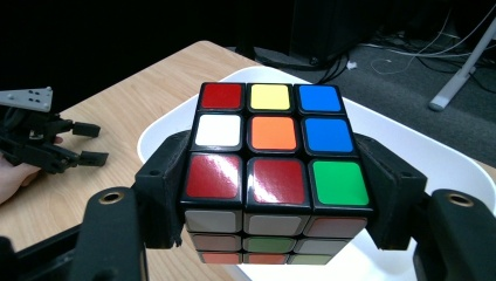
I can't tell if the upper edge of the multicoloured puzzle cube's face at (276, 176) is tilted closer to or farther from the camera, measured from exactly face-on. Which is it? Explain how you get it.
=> Normal (right, down, forward): (0.02, -0.60, -0.80)
Result: farther from the camera
